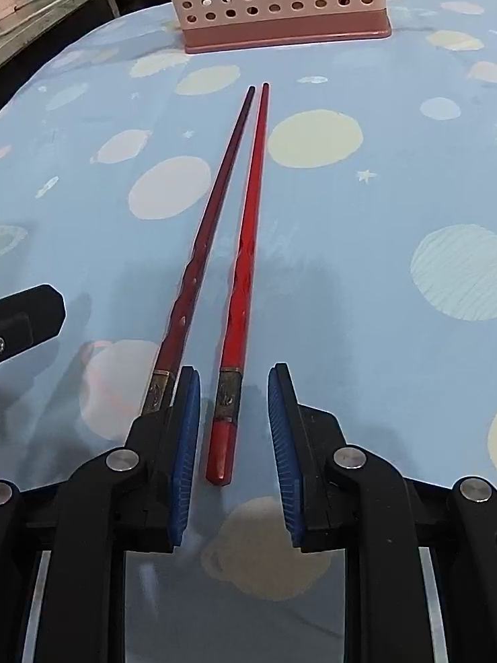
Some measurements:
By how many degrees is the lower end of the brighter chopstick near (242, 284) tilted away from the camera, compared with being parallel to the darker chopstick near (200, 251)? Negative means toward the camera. -2
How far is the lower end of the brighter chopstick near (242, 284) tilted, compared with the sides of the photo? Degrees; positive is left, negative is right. 7
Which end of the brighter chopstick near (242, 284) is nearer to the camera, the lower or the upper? lower
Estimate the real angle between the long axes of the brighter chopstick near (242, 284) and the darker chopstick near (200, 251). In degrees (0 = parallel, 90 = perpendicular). 5 degrees
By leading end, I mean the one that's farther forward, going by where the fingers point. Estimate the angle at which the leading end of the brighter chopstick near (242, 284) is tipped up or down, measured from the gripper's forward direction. up by 39 degrees
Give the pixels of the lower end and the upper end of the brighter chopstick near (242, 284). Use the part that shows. (216, 486) and (265, 83)
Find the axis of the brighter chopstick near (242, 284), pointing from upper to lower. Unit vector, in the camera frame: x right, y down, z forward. (-0.09, 0.87, -0.49)
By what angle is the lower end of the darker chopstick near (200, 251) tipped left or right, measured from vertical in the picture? left by 17 degrees
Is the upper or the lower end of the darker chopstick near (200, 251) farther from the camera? upper
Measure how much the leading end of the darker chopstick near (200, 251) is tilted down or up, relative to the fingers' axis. up by 40 degrees
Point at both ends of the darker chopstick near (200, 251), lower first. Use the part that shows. (152, 418) and (252, 86)
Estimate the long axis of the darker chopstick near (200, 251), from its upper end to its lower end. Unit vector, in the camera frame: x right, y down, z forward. (-0.17, 0.87, -0.46)
